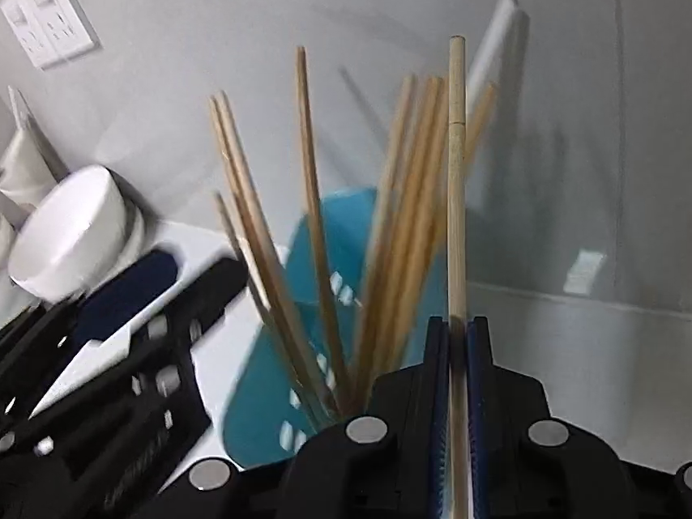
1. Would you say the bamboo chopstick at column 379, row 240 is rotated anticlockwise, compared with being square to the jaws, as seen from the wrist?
no
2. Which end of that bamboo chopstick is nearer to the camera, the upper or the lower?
upper
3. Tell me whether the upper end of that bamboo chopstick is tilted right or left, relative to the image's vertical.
right
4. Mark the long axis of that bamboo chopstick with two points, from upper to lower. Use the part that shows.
column 410, row 75 and column 354, row 406
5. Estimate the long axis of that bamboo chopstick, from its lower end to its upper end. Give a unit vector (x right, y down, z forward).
(0.13, -0.91, -0.39)
